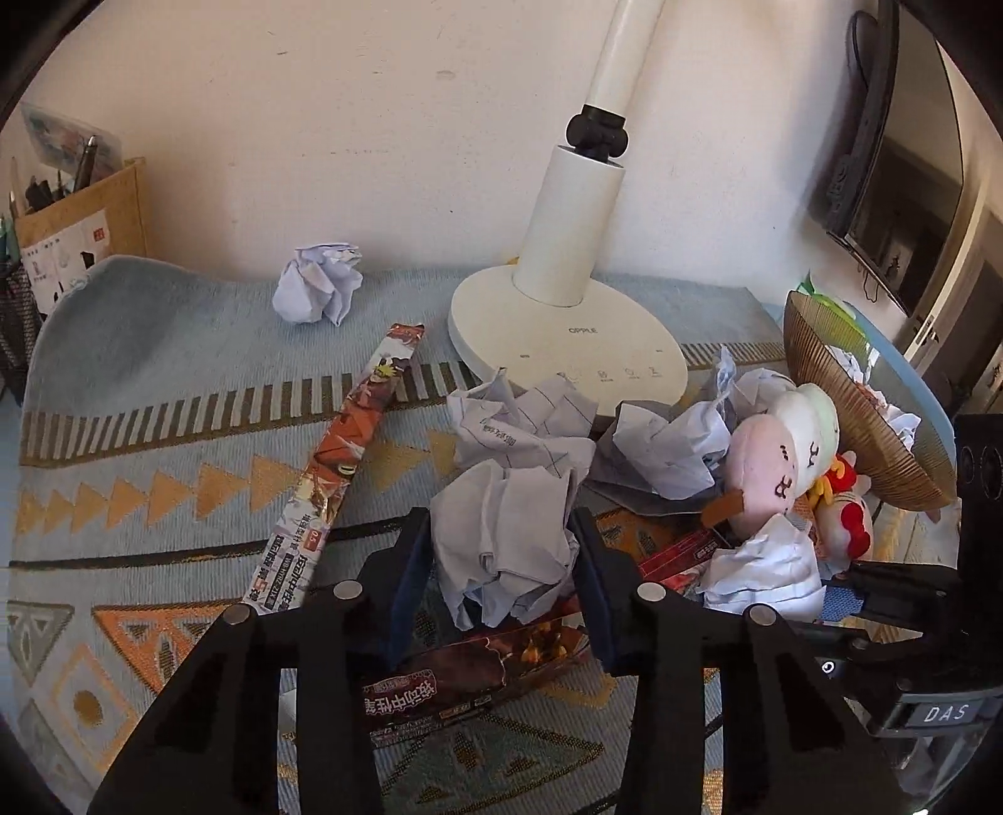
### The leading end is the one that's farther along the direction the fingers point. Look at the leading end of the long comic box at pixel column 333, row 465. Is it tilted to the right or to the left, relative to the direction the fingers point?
To the right

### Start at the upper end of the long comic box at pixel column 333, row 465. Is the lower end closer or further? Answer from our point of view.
Closer

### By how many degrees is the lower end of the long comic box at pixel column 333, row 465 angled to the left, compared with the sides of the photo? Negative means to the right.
27

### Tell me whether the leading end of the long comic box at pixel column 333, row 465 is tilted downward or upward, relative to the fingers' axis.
Upward

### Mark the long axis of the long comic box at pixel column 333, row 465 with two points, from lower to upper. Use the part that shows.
column 266, row 615 and column 415, row 321

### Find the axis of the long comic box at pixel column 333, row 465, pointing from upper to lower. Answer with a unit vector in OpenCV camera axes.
(-0.14, 0.67, -0.72)

